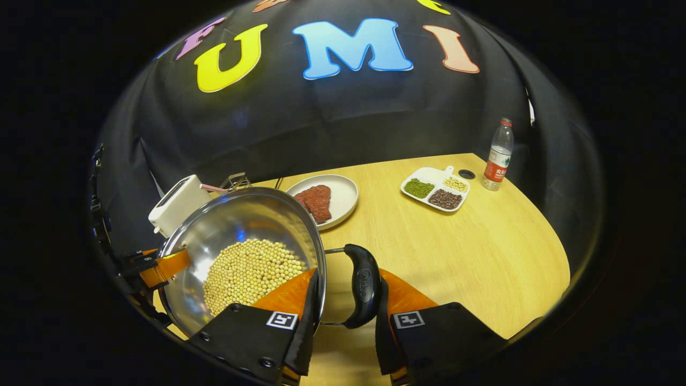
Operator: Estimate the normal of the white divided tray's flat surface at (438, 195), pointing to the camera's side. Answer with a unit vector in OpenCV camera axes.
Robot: x=-0.20, y=-0.77, z=-0.61
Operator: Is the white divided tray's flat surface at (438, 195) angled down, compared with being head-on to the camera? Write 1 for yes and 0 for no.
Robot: 0
